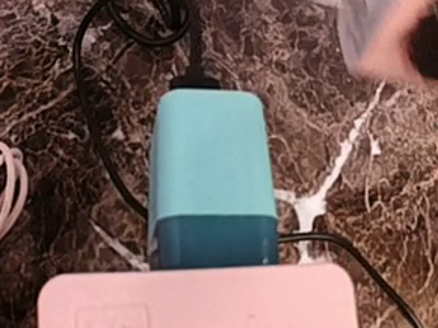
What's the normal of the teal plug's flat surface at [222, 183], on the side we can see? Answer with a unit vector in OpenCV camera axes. x=0.20, y=-0.44, z=-0.87
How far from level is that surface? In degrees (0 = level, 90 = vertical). 7°
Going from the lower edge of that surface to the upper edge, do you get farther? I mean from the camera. yep
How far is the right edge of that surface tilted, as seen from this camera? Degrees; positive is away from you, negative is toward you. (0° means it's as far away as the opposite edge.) 13
